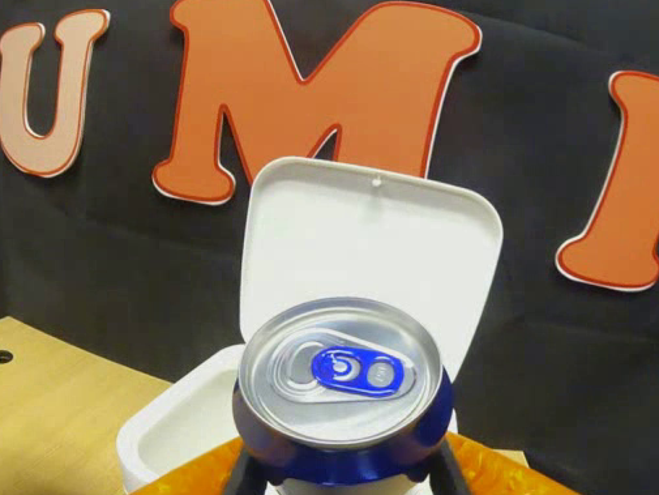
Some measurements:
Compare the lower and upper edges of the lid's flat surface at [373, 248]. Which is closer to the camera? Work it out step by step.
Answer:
Normal (right, down, forward): [-0.30, 0.26, -0.92]
Result: The upper edge
